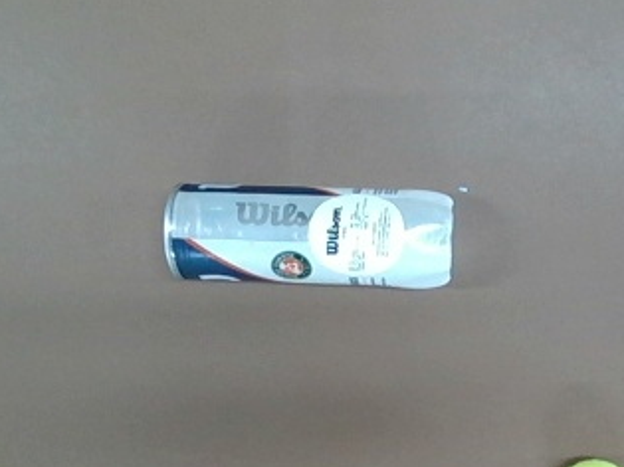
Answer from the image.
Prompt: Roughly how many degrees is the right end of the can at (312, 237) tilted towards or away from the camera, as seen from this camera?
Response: 11° towards.

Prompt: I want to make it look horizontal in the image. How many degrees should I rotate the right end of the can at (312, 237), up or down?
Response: Turn it 1° up.

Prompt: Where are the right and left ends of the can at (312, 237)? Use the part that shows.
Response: (451, 239) and (165, 235)

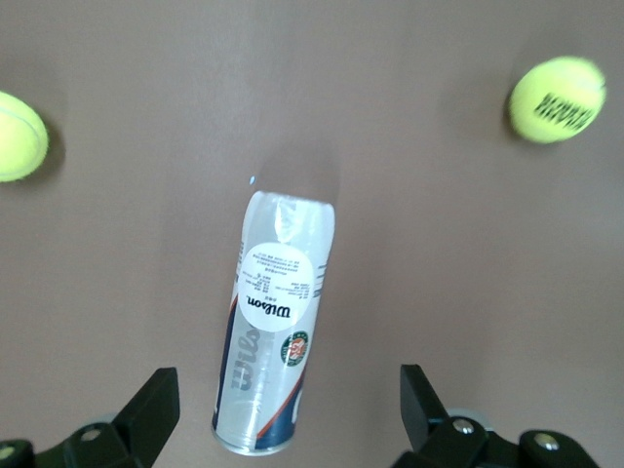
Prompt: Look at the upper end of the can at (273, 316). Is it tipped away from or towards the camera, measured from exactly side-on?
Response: Towards.

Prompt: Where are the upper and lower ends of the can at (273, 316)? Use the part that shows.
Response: (292, 195) and (250, 455)

